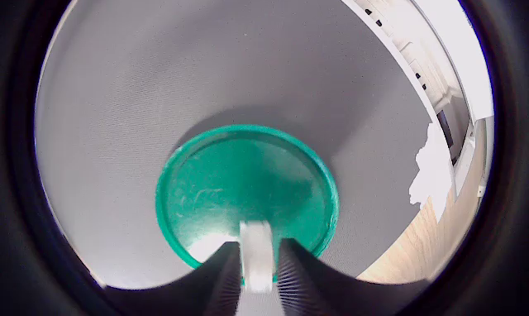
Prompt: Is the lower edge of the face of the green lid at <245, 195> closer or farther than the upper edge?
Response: Farther

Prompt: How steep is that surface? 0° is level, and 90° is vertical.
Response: 1°

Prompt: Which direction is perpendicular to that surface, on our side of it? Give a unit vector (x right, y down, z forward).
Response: (0.05, 0.15, -0.99)

